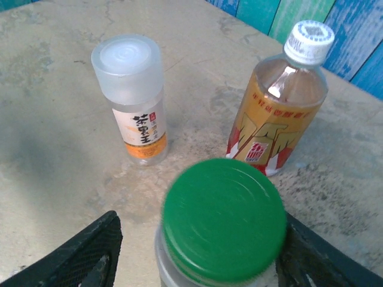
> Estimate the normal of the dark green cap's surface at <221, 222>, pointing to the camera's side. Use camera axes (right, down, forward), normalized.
(-0.04, -0.57, -0.82)
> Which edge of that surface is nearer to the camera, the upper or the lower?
Lower
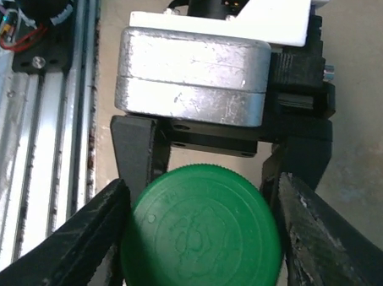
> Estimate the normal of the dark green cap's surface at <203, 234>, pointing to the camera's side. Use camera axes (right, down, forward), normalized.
(-0.06, -0.26, -0.96)
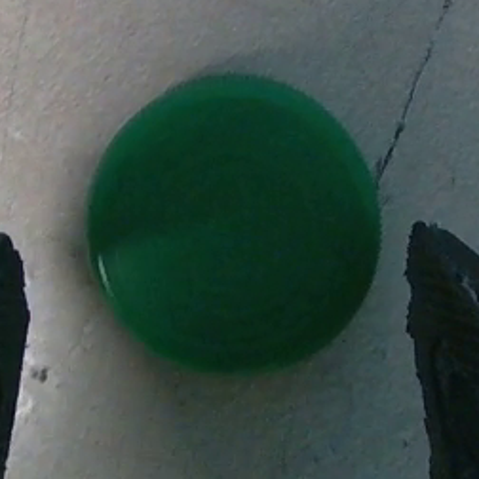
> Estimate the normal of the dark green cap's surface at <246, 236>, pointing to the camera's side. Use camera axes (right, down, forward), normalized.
(-0.03, 0.22, -0.97)
